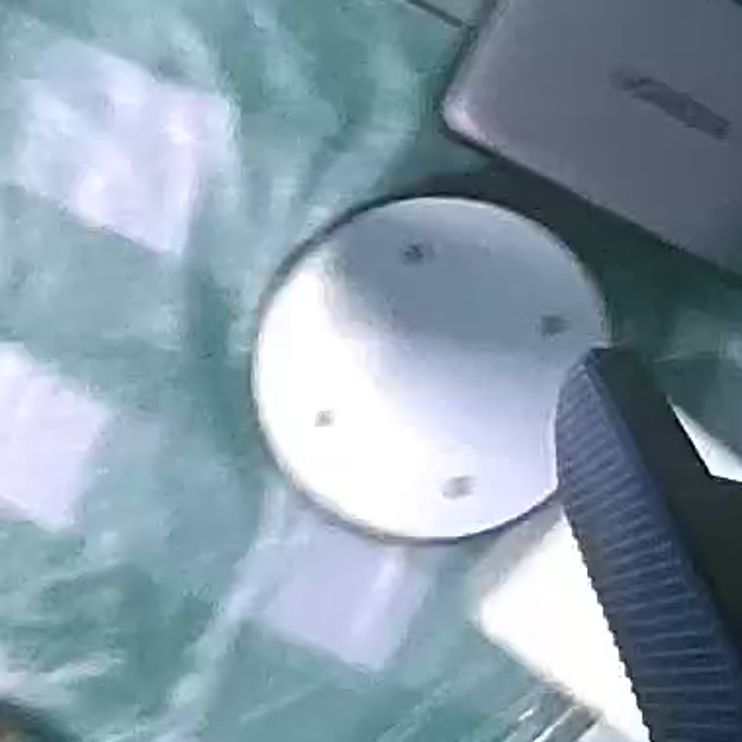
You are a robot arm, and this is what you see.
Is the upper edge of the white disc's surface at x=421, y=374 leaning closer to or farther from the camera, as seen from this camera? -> Closer to the camera
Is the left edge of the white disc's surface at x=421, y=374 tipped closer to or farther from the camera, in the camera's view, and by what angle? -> 4 degrees closer to the camera
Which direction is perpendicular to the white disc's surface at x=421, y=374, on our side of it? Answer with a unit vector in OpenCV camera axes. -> x=0.02, y=0.21, z=-0.98
